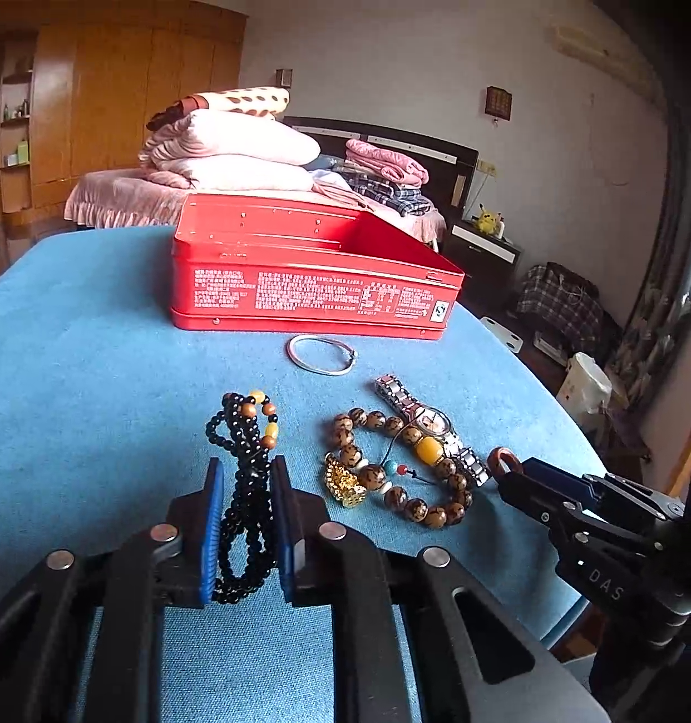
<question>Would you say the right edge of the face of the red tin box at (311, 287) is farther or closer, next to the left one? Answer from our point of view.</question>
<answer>farther</answer>
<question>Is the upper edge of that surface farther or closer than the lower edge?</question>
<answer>closer</answer>
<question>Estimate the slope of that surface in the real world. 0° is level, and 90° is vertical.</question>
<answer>89°</answer>
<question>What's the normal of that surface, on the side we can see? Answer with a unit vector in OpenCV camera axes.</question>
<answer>x=0.33, y=0.59, z=-0.74</answer>
